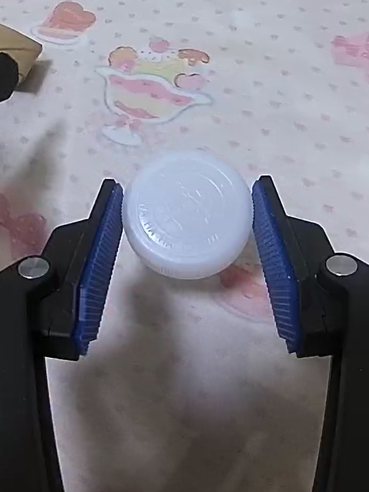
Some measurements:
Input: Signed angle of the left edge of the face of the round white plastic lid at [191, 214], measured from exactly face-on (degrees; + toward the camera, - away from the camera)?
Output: 0
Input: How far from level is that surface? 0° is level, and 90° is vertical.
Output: 5 deg.
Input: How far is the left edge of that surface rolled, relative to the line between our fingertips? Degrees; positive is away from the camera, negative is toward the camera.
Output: 1
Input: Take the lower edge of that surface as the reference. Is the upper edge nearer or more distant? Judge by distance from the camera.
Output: More distant.
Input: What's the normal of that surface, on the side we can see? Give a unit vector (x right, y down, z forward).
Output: x=-0.02, y=-0.22, z=-0.98
